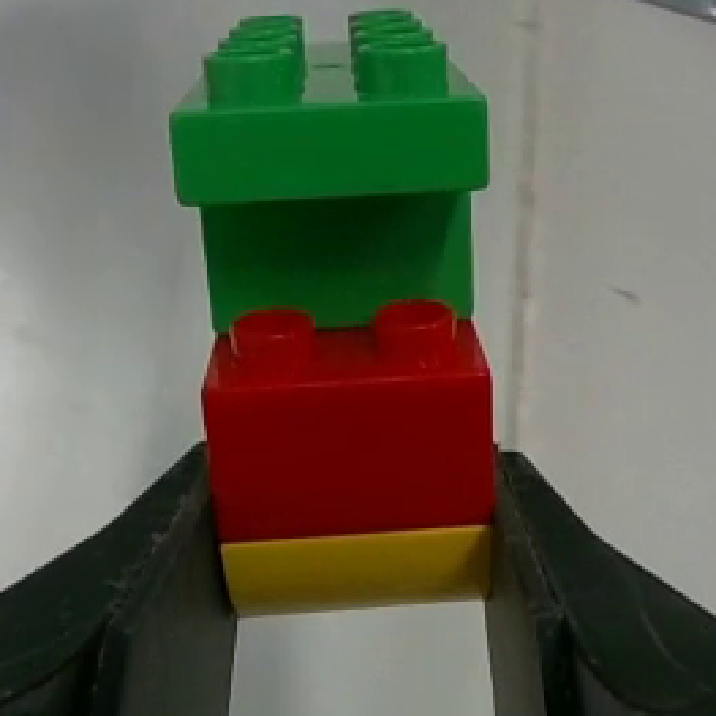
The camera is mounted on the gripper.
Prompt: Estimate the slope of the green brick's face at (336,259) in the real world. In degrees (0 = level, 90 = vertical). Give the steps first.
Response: Normal (right, down, forward): [0.01, 0.49, -0.87]
Up: [0.30, -0.17, -0.94]
Result: 43 degrees.

